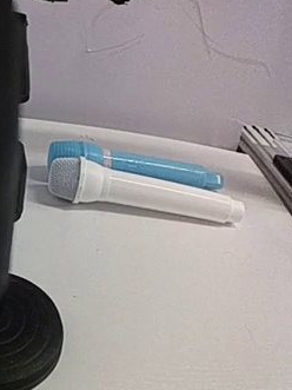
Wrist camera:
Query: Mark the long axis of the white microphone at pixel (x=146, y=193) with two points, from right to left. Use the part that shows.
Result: (x=244, y=212) and (x=48, y=176)
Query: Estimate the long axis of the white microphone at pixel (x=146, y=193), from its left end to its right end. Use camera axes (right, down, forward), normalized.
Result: (0.93, 0.16, 0.33)
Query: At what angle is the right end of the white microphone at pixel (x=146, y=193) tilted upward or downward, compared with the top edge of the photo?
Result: Downward by 11 degrees
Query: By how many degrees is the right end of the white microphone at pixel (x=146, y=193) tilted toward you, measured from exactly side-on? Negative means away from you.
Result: -21
